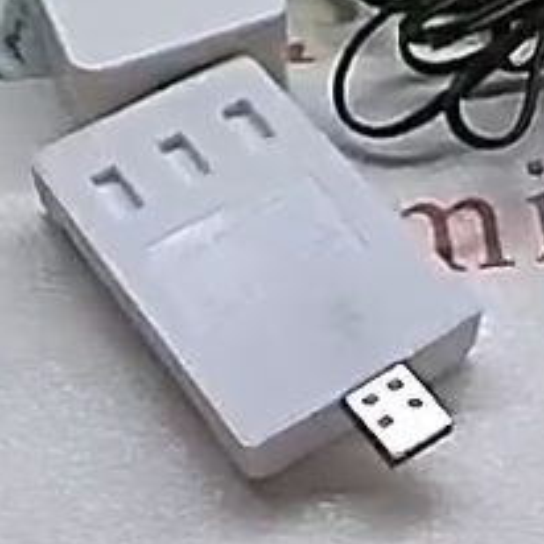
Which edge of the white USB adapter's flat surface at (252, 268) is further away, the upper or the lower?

upper

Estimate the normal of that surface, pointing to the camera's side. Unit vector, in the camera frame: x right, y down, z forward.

[-0.04, -0.56, -0.83]

